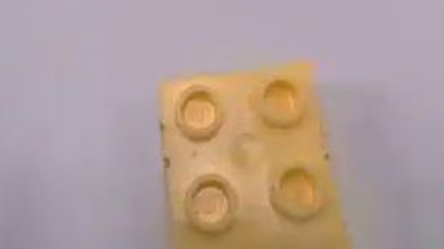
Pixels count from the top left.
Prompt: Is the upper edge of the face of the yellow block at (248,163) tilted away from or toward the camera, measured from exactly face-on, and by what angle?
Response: 7° away.

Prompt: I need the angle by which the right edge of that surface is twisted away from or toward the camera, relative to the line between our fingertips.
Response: 5° away.

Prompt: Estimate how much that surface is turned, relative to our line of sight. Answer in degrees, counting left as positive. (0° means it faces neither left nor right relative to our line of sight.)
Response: -7

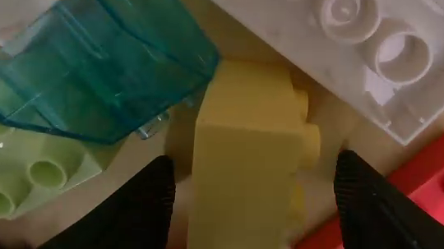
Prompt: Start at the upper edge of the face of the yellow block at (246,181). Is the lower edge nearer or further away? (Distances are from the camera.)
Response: Further away.

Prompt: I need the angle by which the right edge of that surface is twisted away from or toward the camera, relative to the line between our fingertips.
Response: 2° toward.

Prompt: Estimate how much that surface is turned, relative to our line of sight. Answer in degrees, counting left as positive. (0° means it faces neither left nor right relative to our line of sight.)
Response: 4

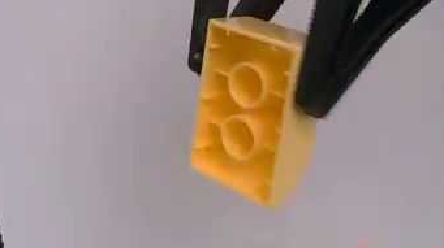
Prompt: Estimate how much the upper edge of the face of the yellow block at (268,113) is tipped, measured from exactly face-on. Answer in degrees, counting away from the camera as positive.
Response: -10

